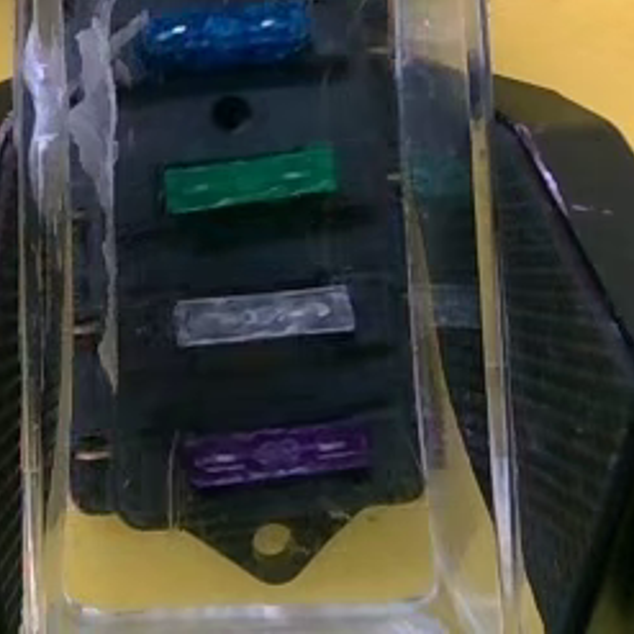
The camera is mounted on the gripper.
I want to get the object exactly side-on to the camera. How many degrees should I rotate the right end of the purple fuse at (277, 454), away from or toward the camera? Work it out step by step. Ends: right (370, 441); left (185, 468)
Axis, left to right (right, down, forward): x=0.97, y=-0.15, z=0.18
Result: Turn it toward the camera by 7°.
